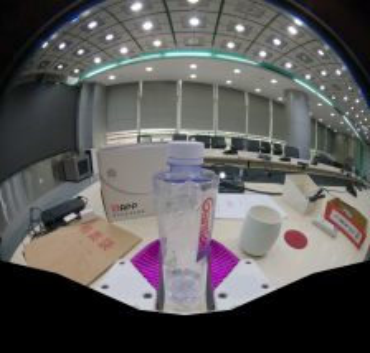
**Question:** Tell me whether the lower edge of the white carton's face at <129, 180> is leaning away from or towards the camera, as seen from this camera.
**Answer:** away

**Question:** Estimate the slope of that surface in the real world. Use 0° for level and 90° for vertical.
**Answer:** 89°

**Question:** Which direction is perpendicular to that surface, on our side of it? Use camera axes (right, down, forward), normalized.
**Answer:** (0.41, 0.29, -0.86)

